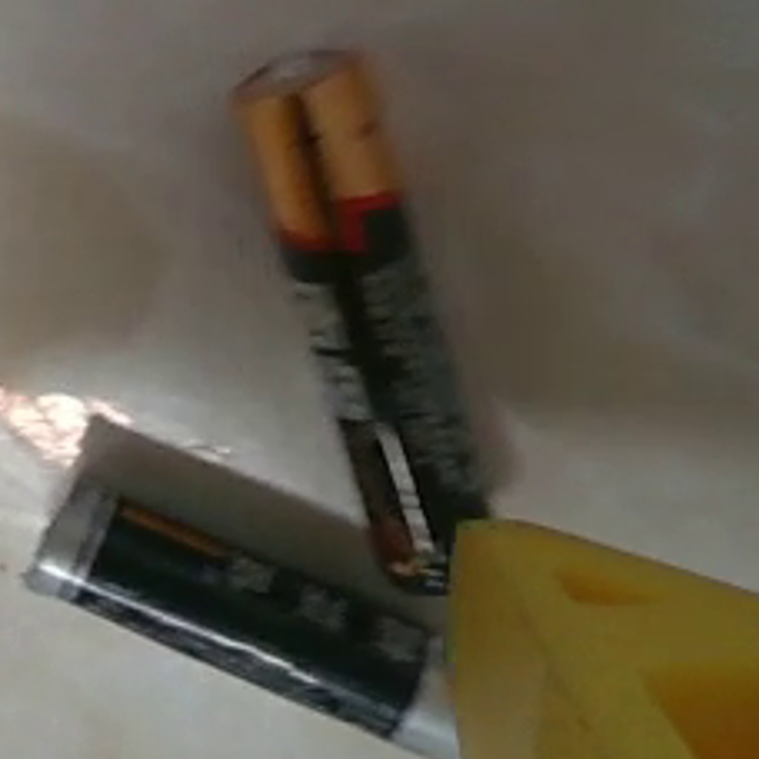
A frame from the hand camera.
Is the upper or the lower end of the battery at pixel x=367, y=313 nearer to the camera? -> The upper end.
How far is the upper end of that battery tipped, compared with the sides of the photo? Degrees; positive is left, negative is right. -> 17
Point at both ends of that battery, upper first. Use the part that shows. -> x=288, y=58 and x=452, y=588
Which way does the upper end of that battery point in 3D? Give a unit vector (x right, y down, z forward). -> x=-0.26, y=-0.85, z=-0.45
